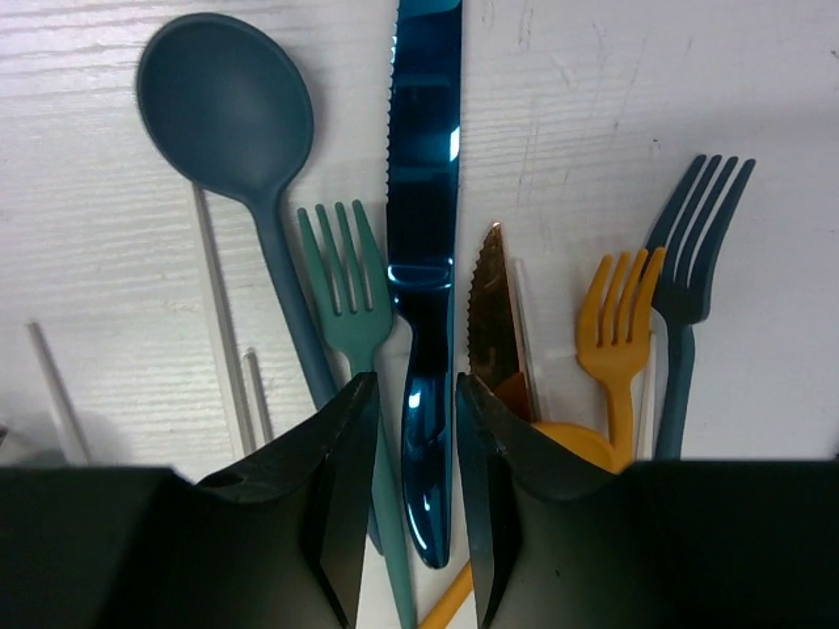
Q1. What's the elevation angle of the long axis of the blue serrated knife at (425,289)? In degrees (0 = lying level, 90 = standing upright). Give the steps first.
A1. Ends: lower (430,566); upper (421,0)
Axis, upper to lower (right, down, forward): (0.02, 0.94, 0.34)
Up: (0.06, 0.35, -0.94)
Result: 0 degrees

